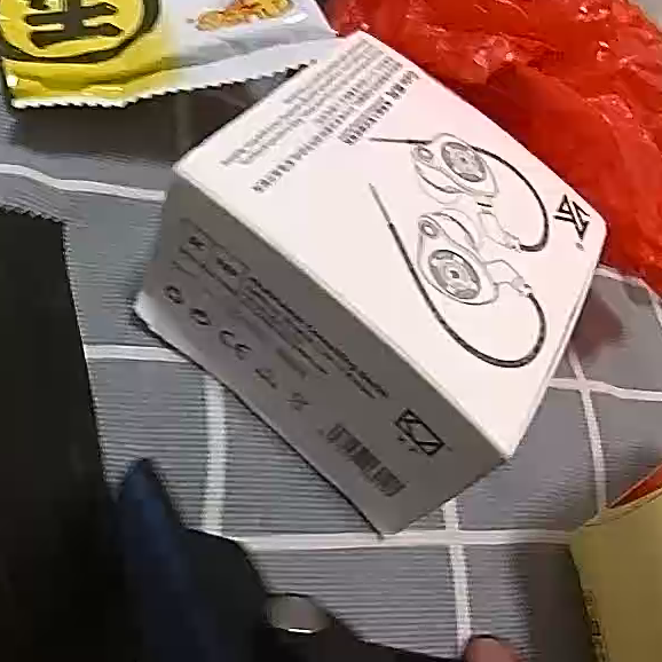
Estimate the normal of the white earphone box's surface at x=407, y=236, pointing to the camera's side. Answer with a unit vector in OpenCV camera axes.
x=0.37, y=-0.50, z=-0.78
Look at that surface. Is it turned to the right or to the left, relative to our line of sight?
To the right.
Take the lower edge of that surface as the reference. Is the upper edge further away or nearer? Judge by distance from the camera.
Further away.
